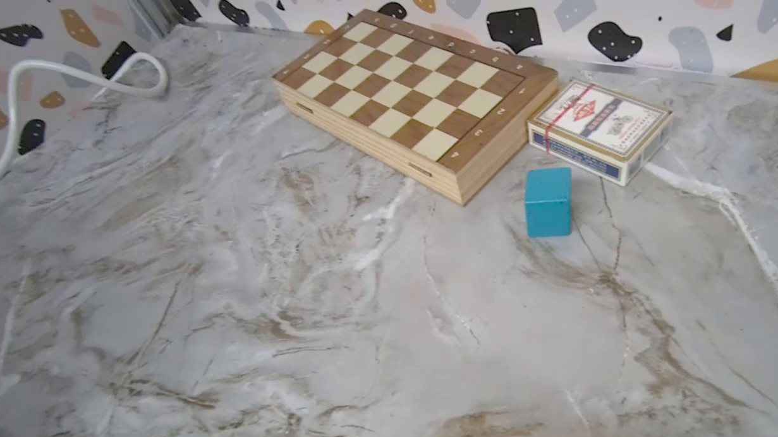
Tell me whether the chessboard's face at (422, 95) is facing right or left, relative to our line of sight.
left
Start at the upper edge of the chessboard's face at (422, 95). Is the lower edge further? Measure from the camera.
no
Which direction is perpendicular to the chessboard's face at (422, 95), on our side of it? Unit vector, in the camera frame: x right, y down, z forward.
(-0.34, -0.70, -0.62)
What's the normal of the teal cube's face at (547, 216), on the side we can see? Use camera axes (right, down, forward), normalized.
(-0.28, 0.66, -0.69)
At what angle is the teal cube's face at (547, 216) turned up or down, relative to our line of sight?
41 deg down
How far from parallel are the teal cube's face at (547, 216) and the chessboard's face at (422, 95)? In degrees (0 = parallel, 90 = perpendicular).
87 deg
